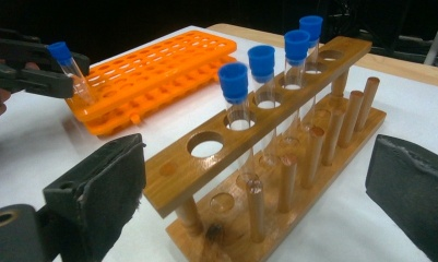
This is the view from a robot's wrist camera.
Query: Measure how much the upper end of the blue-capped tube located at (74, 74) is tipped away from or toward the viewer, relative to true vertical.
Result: 9° toward the viewer.
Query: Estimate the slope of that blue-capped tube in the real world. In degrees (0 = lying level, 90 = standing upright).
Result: 81°.
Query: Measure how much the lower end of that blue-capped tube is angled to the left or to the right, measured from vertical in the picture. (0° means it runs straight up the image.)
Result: 31° to the right.
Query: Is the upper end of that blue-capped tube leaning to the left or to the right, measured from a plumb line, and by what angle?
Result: 0°.
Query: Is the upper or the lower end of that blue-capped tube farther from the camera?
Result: The lower end.
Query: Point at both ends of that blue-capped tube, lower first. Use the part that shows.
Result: (91, 103) and (55, 42)
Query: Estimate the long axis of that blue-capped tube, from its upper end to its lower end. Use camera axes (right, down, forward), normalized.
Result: [0.05, 0.67, 0.74]
